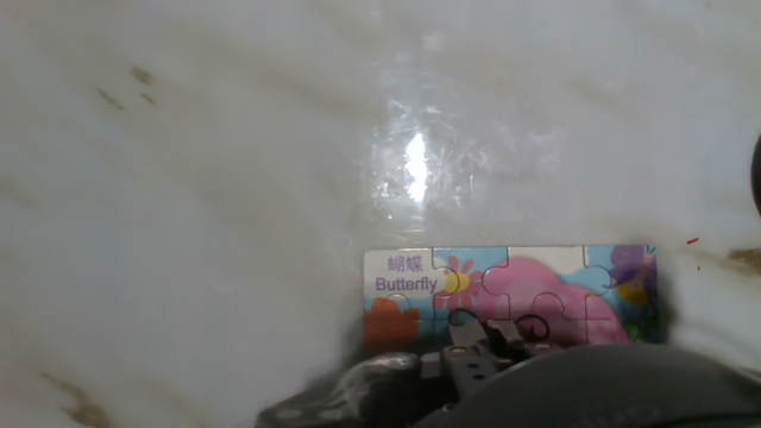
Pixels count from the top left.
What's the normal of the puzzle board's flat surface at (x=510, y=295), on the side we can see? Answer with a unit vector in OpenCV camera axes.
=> x=-0.04, y=-0.08, z=-1.00
